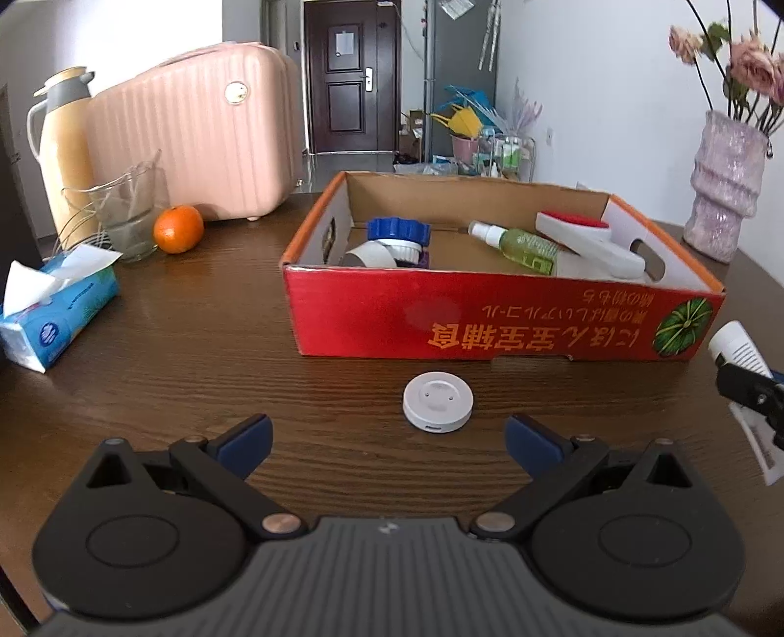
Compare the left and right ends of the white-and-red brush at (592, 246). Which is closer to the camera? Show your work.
Ends: right (647, 275); left (535, 220)
Axis, left to right (right, down, forward): x=-0.10, y=0.37, z=-0.92
Result: The right end.
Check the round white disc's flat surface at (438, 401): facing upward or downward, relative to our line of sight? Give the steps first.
Normal (right, down, forward): x=0.00, y=-0.79, z=-0.62
Result: Upward.
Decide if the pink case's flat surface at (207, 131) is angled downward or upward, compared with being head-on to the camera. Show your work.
Normal (right, down, forward): x=0.04, y=0.61, z=-0.79
Result: Downward.
